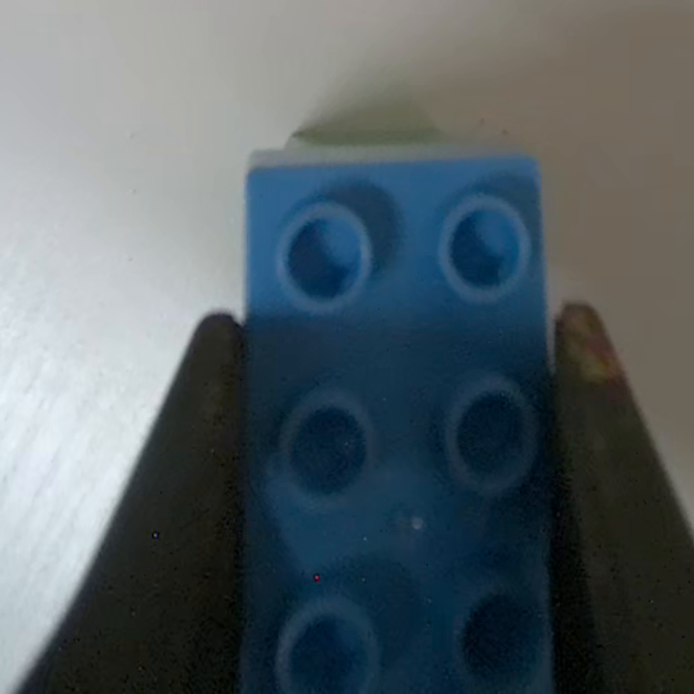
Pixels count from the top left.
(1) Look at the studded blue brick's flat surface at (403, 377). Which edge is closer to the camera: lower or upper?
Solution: The upper edge.
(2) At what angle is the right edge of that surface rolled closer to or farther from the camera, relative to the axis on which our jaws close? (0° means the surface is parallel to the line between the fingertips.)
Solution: 1 degree farther from the camera.
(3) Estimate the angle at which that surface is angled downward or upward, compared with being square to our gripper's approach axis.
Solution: 39 degrees upward.
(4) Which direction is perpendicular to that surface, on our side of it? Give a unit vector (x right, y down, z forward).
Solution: [-0.02, 0.24, -0.97]
